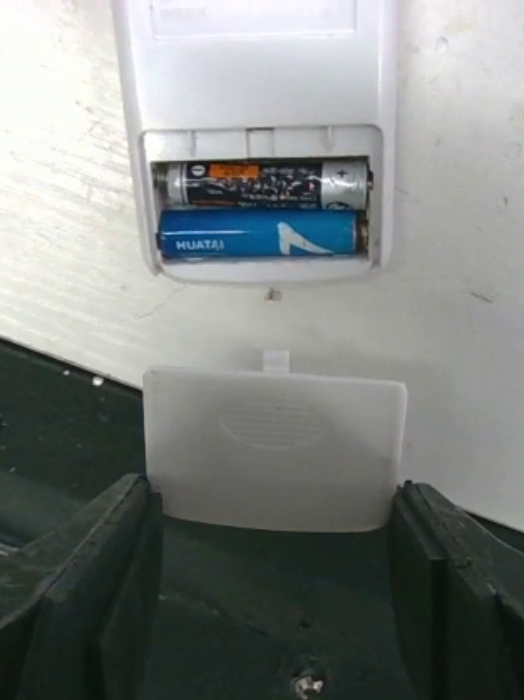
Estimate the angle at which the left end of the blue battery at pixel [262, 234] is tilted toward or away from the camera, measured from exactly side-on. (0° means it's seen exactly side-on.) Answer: Away by 5°.
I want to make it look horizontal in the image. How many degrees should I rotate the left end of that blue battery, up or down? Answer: 0°.
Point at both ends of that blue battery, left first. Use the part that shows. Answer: [158, 234] and [365, 235]
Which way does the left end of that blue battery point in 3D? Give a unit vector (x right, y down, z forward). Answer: (-1.00, -0.01, 0.08)
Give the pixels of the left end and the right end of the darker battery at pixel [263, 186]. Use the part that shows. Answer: [155, 185] and [370, 186]
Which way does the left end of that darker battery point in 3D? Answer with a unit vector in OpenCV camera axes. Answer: (-0.99, -0.02, 0.12)
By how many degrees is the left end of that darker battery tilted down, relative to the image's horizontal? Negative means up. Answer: 0
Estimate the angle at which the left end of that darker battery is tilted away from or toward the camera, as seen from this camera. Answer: Away by 7°.
